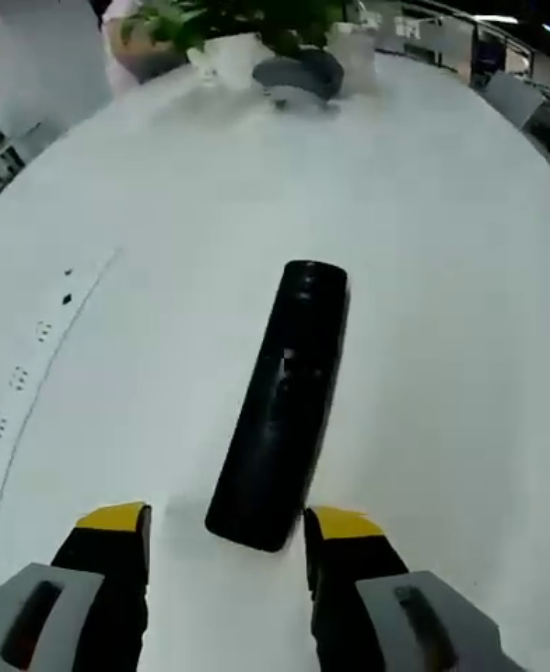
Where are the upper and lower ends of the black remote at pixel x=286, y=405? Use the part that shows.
x=318, y=262 and x=243, y=545
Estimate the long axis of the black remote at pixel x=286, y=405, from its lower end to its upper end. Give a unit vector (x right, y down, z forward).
x=0.24, y=-0.87, z=0.42
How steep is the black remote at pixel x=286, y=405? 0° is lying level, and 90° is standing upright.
1°
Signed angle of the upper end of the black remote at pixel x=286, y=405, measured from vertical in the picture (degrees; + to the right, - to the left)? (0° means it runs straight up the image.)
15
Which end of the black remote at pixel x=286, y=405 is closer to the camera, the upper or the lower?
The lower end
